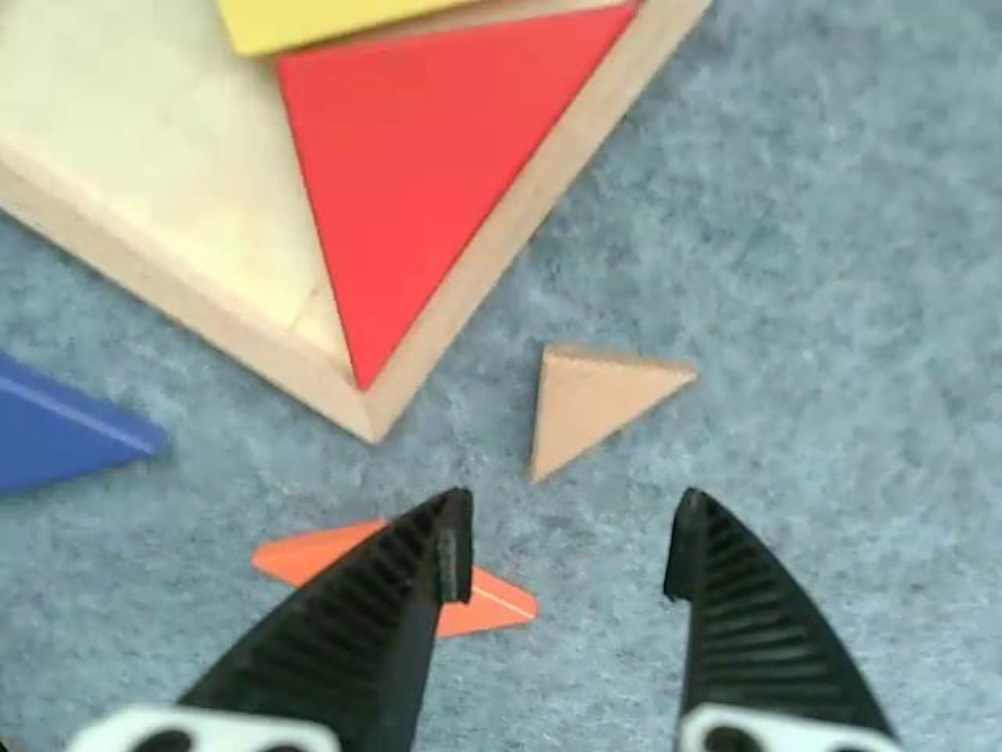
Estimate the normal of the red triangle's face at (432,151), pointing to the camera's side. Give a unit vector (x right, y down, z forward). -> (-0.04, 0.40, -0.92)
